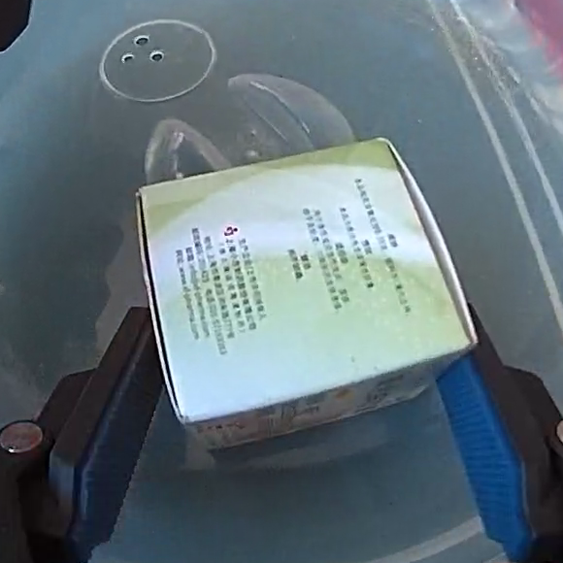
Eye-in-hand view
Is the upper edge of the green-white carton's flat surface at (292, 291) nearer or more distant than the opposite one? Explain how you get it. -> Normal (right, down, forward): (-0.02, -0.32, -0.95)
Result: more distant
